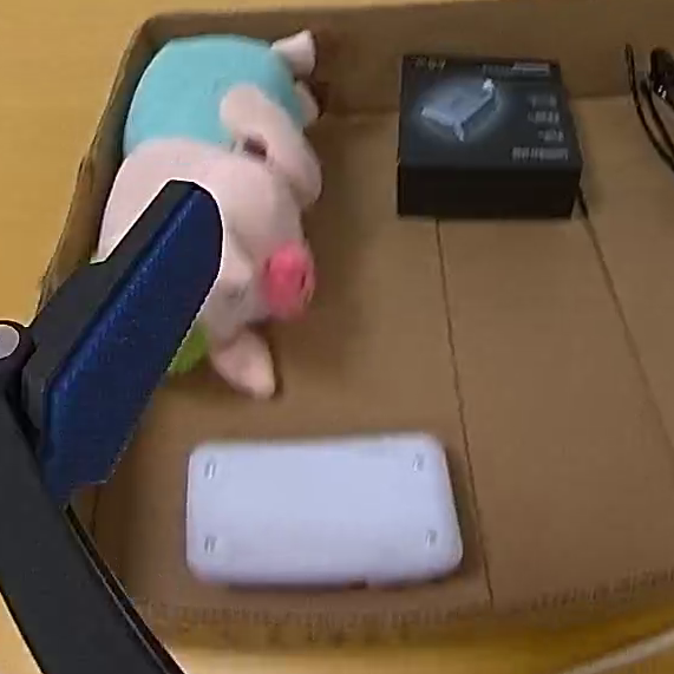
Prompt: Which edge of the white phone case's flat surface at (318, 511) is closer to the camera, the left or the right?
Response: Right.

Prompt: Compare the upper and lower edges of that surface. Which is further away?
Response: Upper.

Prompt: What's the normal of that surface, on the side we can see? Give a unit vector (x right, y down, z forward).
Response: x=-0.11, y=-0.52, z=-0.85

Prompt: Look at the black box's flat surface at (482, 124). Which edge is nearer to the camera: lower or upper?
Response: Lower.

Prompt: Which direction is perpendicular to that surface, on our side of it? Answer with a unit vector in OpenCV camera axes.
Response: x=-0.05, y=-0.52, z=-0.85

